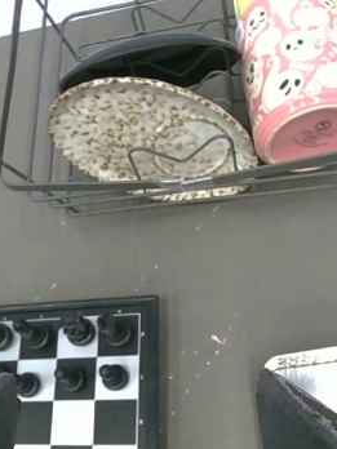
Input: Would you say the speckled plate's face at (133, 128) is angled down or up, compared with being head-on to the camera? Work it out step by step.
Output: Normal (right, down, forward): (0.01, 0.76, -0.65)
Result: Down.
